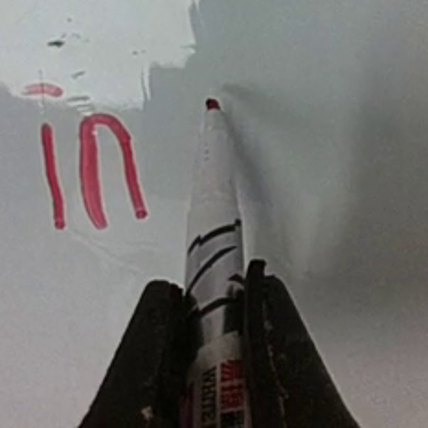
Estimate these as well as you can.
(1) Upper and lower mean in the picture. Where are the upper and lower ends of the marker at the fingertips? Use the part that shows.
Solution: (x=214, y=100) and (x=216, y=427)
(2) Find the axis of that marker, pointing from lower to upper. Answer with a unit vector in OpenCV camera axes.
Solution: (0.00, -0.58, 0.82)
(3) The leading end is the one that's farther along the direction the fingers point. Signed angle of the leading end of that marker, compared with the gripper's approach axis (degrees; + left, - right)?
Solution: 0
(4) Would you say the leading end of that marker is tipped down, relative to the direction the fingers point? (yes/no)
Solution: yes
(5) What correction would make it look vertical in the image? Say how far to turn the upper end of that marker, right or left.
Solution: 0 degrees
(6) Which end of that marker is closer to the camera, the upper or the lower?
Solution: lower
